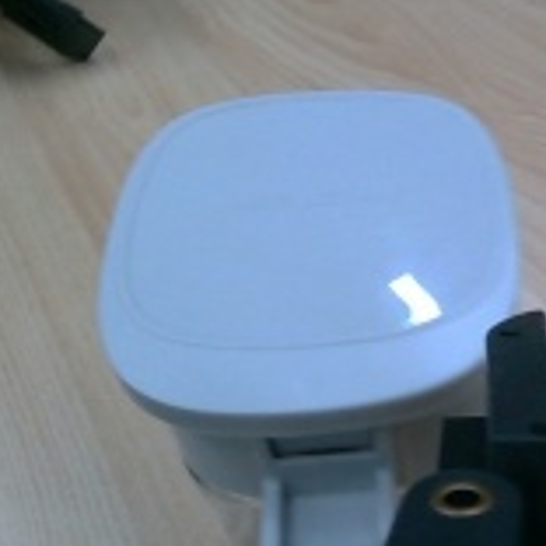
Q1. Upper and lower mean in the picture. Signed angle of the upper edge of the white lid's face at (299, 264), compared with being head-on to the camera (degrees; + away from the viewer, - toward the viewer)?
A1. 43

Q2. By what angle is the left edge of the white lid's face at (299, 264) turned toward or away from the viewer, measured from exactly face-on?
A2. Away by 12°.

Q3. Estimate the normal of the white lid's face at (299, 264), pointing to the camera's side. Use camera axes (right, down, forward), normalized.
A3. [-0.18, -0.66, -0.73]

